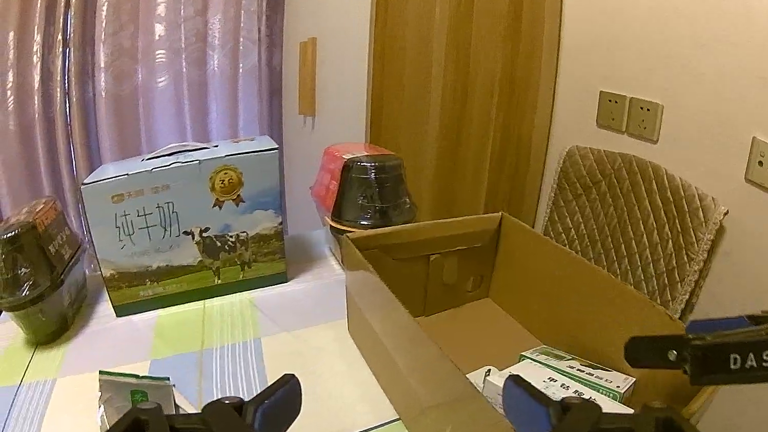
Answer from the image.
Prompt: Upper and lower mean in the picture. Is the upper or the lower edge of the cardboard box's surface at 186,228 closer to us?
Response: Upper.

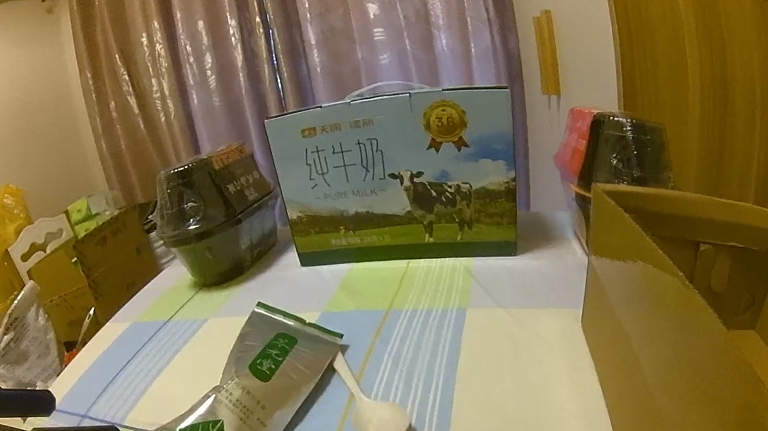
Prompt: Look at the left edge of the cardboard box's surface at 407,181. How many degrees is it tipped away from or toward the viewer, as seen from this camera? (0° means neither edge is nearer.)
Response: 7 deg away.

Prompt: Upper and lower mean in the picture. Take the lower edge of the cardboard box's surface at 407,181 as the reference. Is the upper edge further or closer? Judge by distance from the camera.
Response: Closer.

